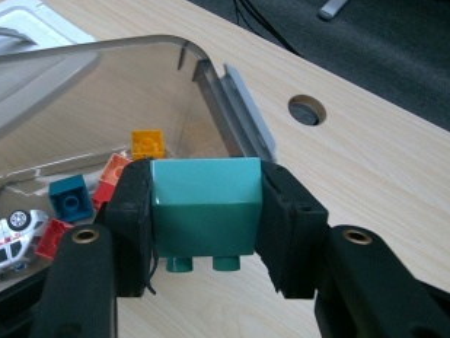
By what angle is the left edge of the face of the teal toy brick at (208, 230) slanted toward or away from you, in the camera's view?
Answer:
toward by 7 degrees
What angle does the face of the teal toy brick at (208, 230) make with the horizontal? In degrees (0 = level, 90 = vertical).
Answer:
49 degrees
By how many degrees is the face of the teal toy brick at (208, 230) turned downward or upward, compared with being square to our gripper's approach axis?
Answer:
down by 2 degrees
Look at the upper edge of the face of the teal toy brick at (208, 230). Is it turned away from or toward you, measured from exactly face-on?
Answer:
toward
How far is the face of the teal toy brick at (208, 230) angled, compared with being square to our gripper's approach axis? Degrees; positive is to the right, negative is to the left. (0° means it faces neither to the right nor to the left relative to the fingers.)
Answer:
1
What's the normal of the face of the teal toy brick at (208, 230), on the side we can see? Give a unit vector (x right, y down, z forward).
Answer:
x=0.16, y=0.36, z=-0.92
